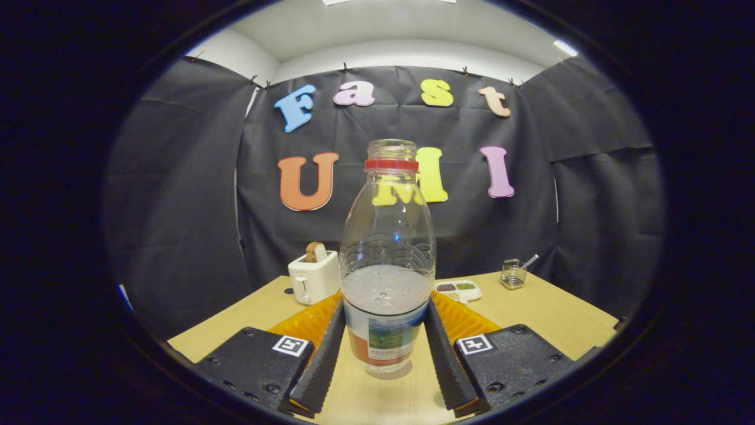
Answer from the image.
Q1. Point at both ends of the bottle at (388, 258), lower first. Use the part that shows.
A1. (376, 373) and (396, 139)

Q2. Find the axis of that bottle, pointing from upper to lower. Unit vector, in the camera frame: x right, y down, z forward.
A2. [-0.07, 1.00, -0.04]

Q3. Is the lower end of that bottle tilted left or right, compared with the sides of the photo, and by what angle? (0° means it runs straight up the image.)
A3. 5° left.

